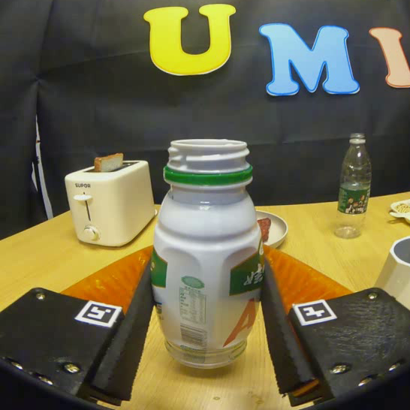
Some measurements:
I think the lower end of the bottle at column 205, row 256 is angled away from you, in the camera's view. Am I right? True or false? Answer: True.
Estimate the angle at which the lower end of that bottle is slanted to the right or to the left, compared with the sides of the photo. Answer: 4 degrees left.
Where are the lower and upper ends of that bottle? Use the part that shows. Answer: column 197, row 368 and column 214, row 139
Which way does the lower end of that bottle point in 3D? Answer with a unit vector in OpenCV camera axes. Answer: x=-0.06, y=0.97, z=0.22
